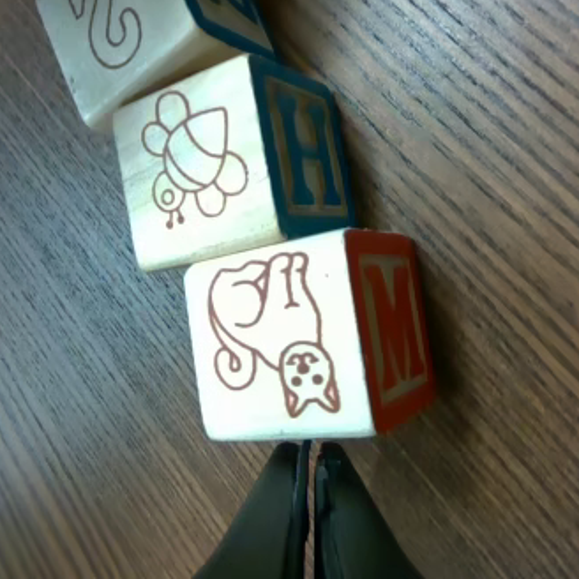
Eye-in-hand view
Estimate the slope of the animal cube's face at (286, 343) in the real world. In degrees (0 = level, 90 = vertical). 5°
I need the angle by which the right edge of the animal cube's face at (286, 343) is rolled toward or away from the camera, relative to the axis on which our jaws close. toward by 25°
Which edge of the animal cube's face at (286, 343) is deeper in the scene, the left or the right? left
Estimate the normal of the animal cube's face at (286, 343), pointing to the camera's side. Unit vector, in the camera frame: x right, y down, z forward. [-0.47, 0.03, -0.88]
